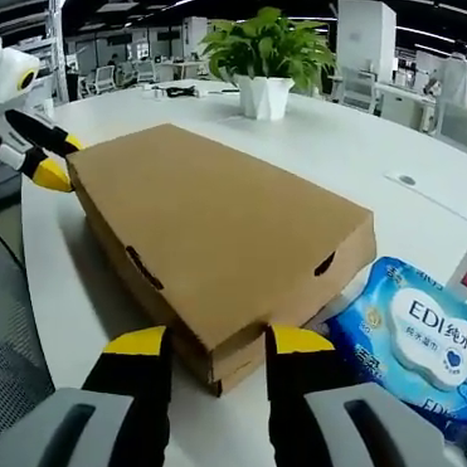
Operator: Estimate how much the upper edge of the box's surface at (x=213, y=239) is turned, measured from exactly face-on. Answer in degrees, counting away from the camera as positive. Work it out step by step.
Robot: Normal (right, down, forward): (0.00, -0.76, -0.65)
Result: 49
